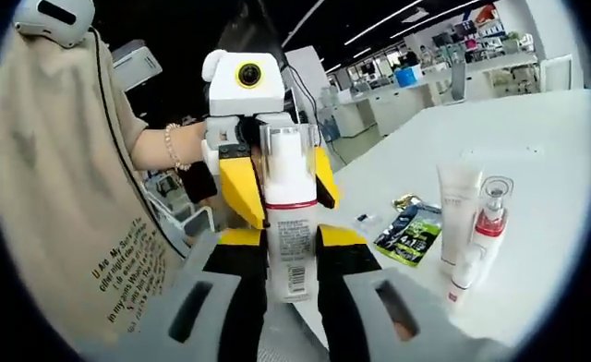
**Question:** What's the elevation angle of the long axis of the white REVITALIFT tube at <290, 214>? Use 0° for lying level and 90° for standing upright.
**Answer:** 64 degrees.

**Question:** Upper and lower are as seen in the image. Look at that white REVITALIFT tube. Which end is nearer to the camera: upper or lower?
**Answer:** The upper end.

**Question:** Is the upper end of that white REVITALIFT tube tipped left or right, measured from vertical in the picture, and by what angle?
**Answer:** Left by 3 degrees.

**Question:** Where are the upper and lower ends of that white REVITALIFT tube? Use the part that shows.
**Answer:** <286, 125> and <294, 301>

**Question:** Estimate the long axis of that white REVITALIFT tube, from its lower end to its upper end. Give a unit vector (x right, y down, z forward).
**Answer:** x=-0.04, y=-1.00, z=-0.08

